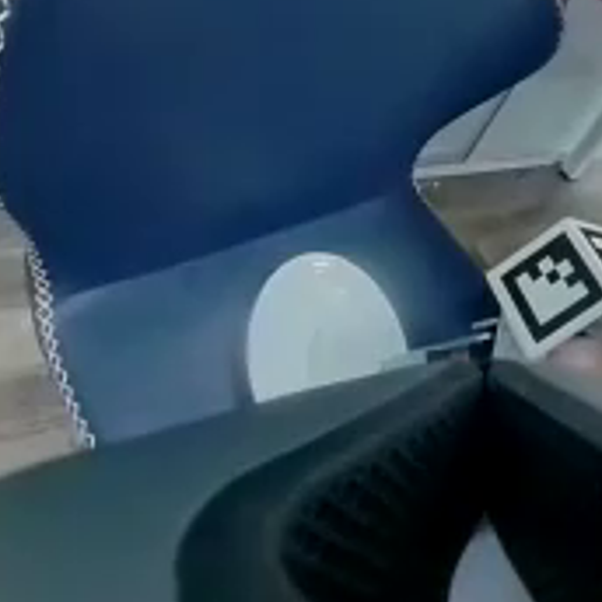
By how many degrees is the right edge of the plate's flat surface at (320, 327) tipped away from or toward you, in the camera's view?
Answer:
21 deg away from me
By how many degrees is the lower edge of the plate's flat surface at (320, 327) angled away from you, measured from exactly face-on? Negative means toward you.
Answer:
-27
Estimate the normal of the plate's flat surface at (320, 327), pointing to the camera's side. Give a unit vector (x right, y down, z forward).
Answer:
x=0.31, y=-0.46, z=-0.83
